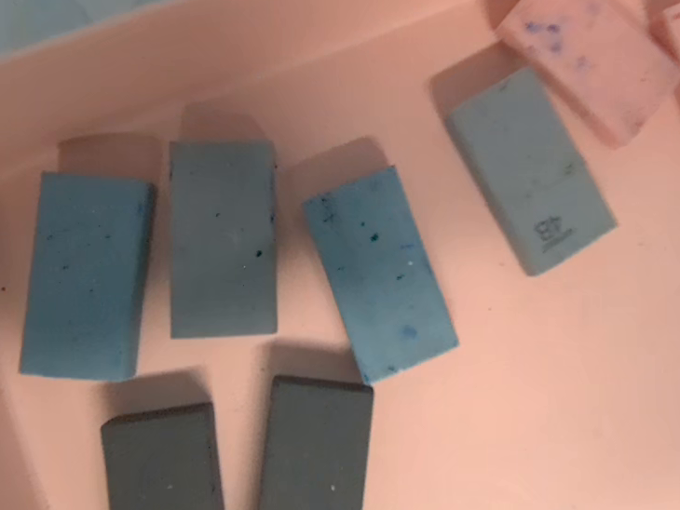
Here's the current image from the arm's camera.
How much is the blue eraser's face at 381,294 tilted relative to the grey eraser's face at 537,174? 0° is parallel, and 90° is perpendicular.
6°.
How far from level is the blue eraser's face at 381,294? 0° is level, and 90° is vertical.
3°.
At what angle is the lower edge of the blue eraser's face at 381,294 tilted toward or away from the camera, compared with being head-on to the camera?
Away from the camera by 6°.
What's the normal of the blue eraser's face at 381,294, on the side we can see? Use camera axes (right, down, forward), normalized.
x=-0.02, y=0.05, z=-1.00
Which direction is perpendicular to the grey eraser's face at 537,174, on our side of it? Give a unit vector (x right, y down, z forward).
x=0.05, y=-0.04, z=-1.00
